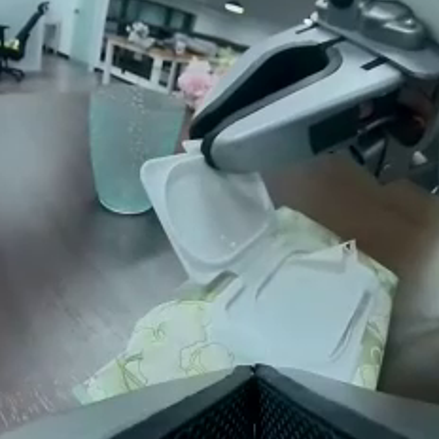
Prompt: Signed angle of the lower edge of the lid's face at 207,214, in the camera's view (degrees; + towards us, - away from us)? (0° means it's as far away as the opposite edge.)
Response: 4

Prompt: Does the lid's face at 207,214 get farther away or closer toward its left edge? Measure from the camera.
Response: closer

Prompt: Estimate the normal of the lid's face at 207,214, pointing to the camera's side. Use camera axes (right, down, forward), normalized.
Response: [0.54, -0.05, -0.84]

